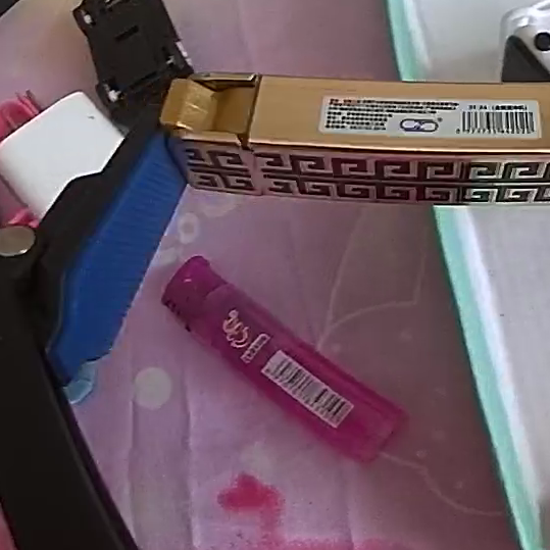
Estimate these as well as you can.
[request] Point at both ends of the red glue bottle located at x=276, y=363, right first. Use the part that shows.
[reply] x=385, y=444 and x=175, y=271
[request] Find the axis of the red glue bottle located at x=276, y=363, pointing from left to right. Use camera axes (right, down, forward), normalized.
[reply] x=0.69, y=0.58, z=-0.43
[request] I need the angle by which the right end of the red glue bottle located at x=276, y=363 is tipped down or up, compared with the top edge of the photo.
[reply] down by 39°
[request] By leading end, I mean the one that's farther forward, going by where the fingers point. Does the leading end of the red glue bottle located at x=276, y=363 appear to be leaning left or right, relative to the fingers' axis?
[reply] left
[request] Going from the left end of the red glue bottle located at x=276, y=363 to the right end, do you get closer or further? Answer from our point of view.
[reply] closer
